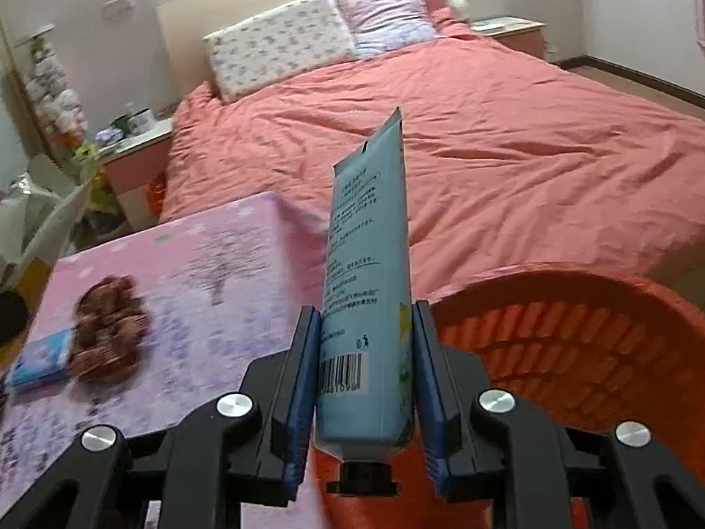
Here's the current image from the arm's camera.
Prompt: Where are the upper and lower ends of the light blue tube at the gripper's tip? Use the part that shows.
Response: (374, 107) and (361, 462)

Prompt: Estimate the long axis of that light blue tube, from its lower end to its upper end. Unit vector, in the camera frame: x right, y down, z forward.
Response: [0.05, -0.86, 0.51]

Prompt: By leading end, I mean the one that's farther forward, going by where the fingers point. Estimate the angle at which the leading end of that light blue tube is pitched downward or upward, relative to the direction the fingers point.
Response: 37° up.

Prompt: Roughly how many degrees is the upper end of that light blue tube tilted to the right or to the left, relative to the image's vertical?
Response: 2° right.

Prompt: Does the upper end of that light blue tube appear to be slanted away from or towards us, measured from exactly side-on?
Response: Away.

